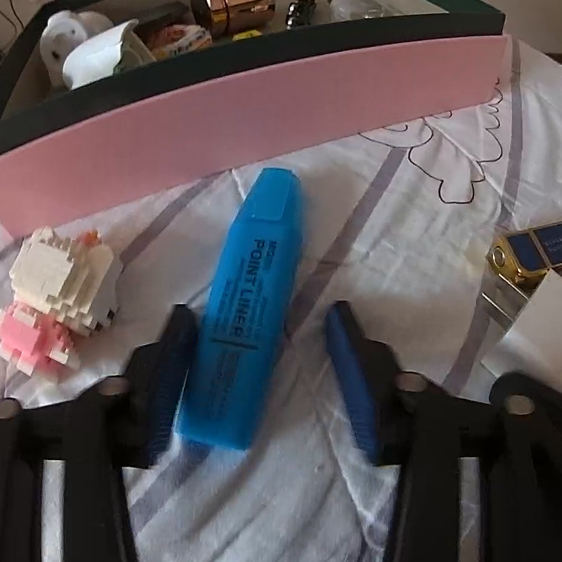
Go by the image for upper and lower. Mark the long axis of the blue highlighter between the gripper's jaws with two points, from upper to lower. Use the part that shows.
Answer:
280,168 and 211,445
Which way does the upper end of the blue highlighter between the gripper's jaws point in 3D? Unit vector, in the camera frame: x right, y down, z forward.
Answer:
(0.17, -0.87, 0.47)
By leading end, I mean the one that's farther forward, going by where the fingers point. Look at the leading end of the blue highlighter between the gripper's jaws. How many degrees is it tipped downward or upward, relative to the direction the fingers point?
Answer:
38° upward.
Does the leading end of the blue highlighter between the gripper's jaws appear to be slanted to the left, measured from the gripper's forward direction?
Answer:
No.
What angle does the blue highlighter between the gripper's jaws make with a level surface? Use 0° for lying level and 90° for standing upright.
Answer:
2°.
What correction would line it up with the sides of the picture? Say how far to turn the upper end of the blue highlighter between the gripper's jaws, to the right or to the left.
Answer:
Turn it 14° to the left.
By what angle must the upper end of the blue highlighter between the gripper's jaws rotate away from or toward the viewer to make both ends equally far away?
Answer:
Turn it 26° toward the viewer.
